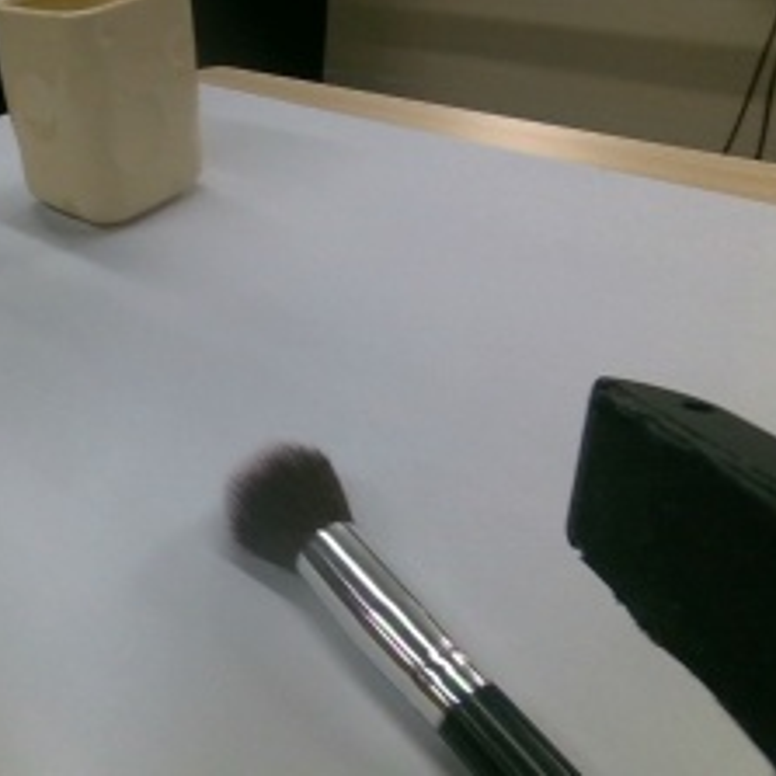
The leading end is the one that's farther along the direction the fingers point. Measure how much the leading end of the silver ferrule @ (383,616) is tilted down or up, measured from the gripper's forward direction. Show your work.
Ends: upper (313,537); lower (461,704)
Axis, lower to upper (right, down, forward): [-0.65, -0.55, 0.52]
Fingers: [-0.28, -0.34, 0.90]
Result: up by 18°
